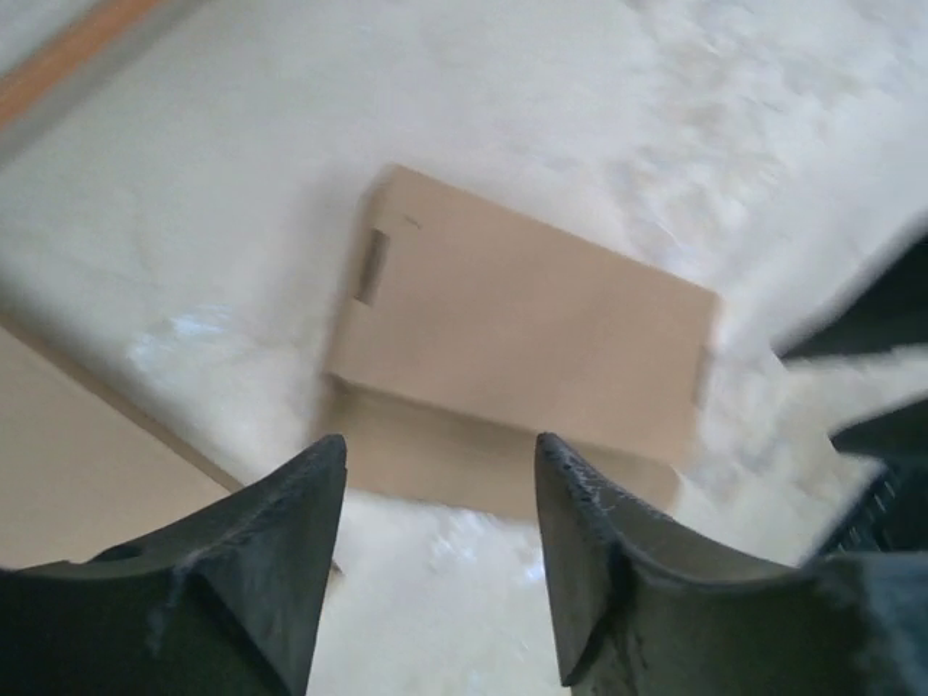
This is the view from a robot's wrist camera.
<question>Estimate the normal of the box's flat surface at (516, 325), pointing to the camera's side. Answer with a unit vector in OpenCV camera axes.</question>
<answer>x=0.37, y=-0.05, z=-0.93</answer>
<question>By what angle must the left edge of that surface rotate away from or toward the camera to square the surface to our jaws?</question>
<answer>Turn it away from the camera by 22°</answer>
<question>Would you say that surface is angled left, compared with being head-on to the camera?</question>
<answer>No</answer>
